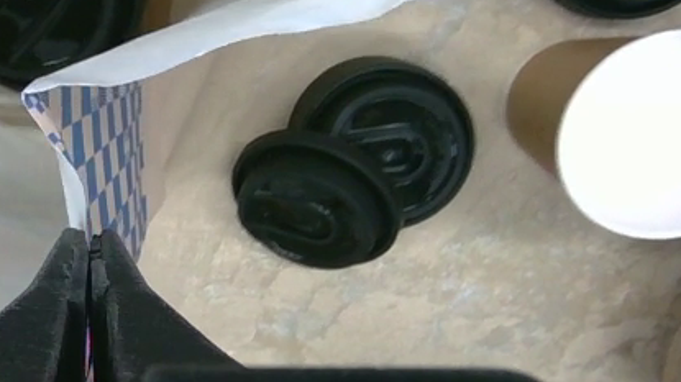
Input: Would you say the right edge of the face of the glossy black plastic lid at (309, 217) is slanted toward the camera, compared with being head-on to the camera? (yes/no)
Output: yes
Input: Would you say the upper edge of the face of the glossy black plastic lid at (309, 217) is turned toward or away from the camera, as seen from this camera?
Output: toward the camera
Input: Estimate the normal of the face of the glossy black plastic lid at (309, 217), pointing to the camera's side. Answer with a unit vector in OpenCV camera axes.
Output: x=-0.21, y=0.65, z=-0.73
